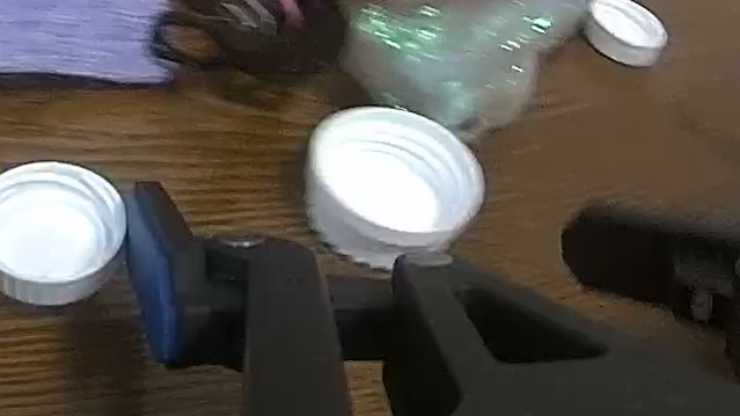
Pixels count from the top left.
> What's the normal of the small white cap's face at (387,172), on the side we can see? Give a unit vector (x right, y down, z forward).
x=0.28, y=-0.55, z=-0.79
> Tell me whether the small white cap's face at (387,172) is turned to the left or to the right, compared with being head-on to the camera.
to the right
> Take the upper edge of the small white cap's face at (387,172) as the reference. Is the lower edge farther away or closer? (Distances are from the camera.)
closer
